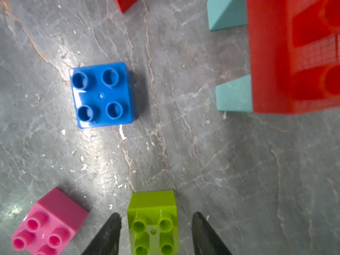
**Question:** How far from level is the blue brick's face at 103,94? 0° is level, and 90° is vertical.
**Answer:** 1 degree

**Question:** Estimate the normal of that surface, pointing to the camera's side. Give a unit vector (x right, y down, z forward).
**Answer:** (0.09, 0.12, -0.99)

